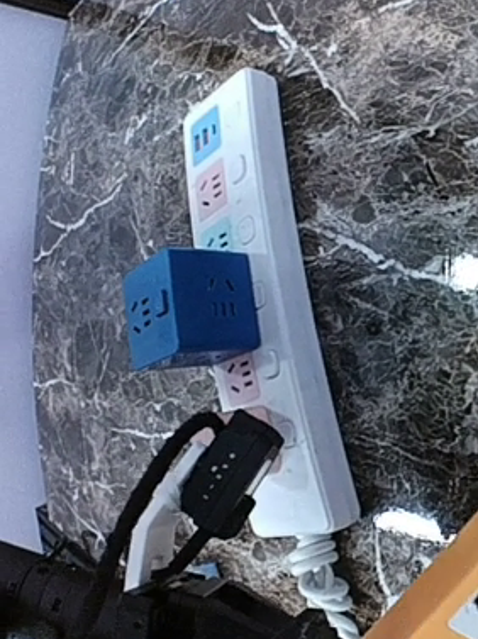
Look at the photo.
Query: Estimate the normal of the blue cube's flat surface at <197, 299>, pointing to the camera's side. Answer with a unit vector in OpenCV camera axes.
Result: (0.59, -0.23, -0.77)
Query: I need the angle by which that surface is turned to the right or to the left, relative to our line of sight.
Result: Right by 34°.
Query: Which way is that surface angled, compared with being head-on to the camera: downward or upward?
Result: Up.
